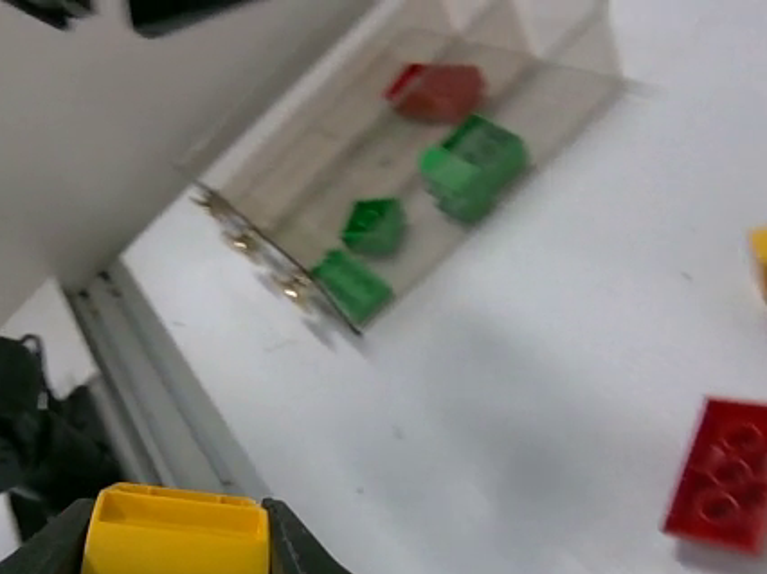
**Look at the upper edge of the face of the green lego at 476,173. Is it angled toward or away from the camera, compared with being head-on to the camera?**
toward

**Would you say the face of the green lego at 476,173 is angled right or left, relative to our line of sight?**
right

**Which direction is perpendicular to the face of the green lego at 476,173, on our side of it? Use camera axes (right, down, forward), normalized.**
(0.56, 0.40, -0.72)

